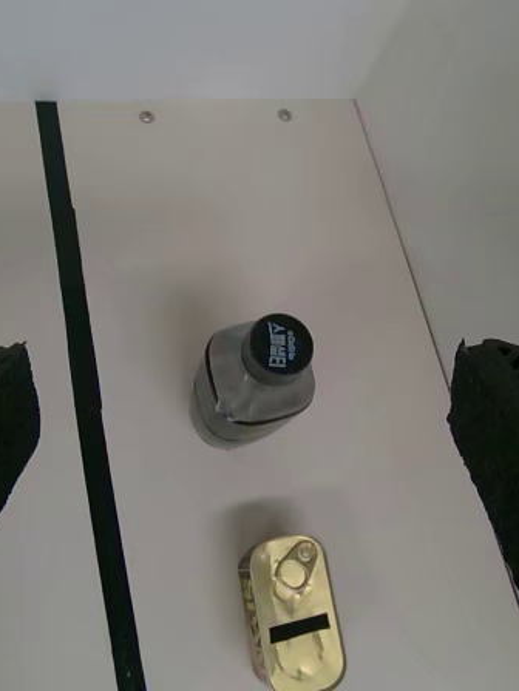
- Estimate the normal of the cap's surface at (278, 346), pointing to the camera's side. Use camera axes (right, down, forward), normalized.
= [0.22, -0.34, -0.92]
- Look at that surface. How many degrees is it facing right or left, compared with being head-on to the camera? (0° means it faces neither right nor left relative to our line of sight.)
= 15 degrees right
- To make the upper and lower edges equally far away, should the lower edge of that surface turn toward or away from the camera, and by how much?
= Turn it 20 degrees away from the camera
